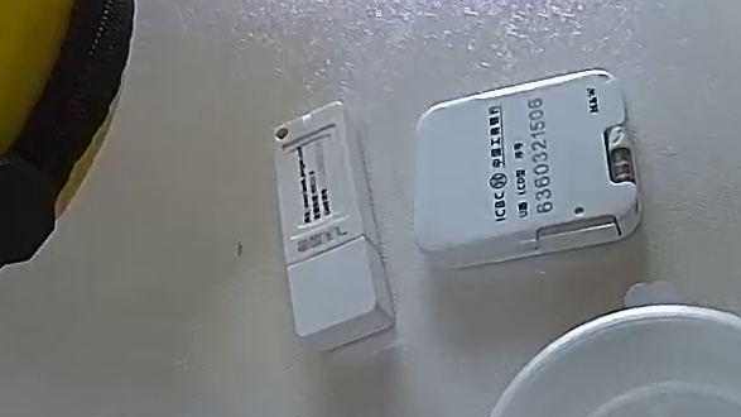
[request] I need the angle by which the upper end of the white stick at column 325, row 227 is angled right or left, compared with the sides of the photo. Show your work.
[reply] Ends: upper column 309, row 106; lower column 345, row 347
Result: left by 8°
